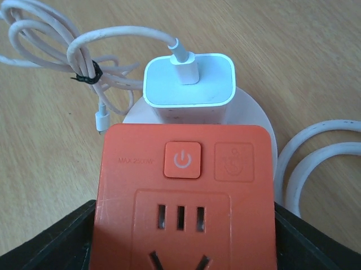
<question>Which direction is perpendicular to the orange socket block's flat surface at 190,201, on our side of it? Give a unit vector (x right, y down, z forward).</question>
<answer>(-0.07, -0.22, -0.97)</answer>
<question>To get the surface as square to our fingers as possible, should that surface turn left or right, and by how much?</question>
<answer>turn it right by 5 degrees</answer>
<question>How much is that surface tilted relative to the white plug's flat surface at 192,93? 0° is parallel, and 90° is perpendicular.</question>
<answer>3 degrees</answer>
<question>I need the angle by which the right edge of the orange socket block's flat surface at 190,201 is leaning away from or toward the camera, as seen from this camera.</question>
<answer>toward the camera by 2 degrees</answer>
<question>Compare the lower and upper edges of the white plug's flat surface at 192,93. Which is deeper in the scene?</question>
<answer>the upper edge</answer>
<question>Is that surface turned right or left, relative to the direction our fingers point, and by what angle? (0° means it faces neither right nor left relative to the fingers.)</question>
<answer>left by 7 degrees</answer>
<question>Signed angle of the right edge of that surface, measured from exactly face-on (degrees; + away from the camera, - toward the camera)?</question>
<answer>-3</answer>
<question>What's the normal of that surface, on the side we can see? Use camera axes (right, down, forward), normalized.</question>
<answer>(-0.09, -0.25, -0.96)</answer>
